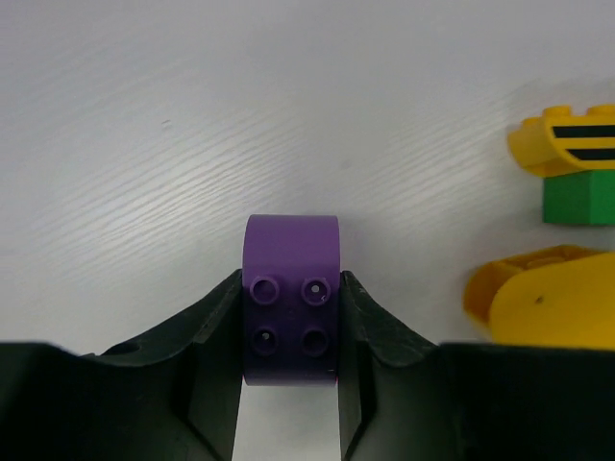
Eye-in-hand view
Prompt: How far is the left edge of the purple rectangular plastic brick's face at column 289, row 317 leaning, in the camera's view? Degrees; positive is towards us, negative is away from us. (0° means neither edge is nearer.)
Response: -4

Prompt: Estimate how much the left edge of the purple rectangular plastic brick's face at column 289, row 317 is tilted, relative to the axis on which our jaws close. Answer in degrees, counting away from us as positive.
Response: 1

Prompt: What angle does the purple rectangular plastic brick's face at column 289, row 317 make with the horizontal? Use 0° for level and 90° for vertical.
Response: 5 degrees

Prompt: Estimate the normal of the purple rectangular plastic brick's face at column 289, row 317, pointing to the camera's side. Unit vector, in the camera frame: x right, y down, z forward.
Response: [-0.01, -0.01, -1.00]

